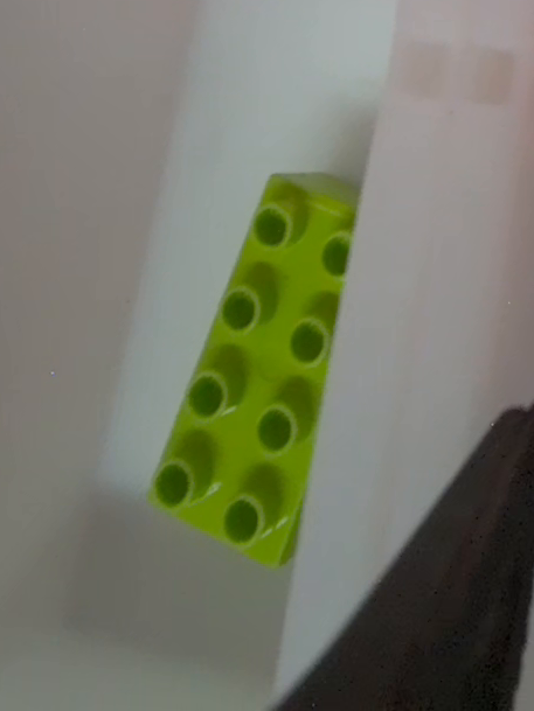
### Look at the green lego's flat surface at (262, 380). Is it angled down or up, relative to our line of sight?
down

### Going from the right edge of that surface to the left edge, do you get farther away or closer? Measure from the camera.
farther away

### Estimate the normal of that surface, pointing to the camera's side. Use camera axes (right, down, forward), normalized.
x=-0.58, y=0.14, z=-0.80

